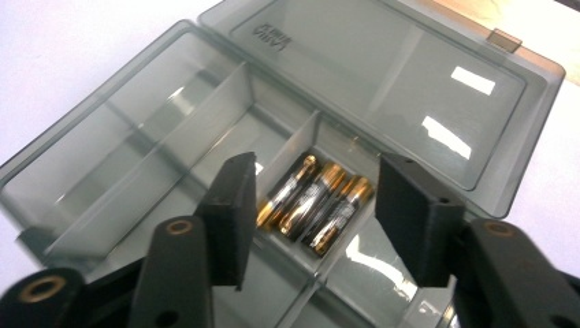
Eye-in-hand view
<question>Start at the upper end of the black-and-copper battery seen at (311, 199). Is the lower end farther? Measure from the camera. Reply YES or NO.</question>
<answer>NO</answer>
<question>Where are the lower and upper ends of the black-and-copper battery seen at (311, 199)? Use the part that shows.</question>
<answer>(282, 232) and (340, 166)</answer>
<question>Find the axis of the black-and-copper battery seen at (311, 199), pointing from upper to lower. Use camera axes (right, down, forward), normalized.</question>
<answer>x=-0.67, y=0.71, z=-0.23</answer>
